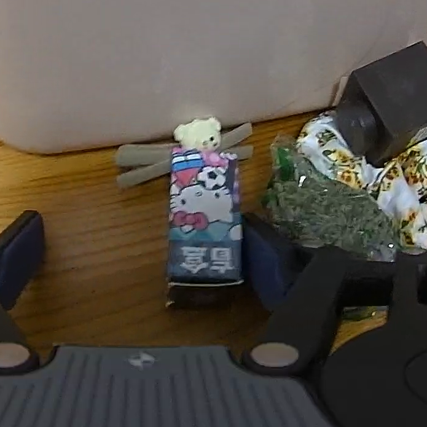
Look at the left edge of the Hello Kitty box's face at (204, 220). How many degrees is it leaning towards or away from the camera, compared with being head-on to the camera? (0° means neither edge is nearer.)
7° towards the camera
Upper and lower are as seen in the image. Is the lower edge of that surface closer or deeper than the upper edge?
closer
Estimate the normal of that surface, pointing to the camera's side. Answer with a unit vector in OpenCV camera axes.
(0.12, -0.49, -0.86)
